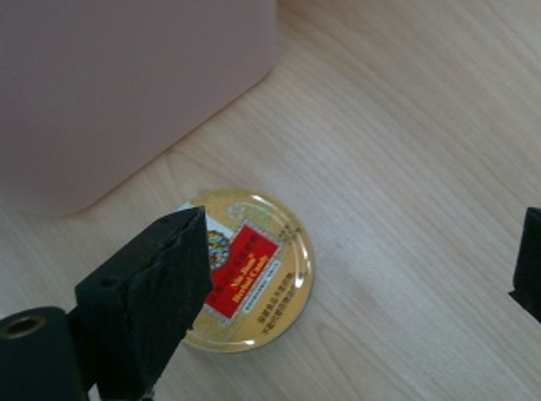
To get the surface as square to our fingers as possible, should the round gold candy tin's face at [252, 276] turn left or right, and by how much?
turn it left by 5 degrees
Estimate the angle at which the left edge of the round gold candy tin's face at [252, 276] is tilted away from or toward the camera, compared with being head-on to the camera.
away by 7 degrees
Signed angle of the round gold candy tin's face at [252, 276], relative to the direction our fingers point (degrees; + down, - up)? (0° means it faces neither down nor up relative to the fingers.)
-34
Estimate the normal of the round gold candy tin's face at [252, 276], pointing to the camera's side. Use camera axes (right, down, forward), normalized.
[-0.07, -0.28, -0.96]
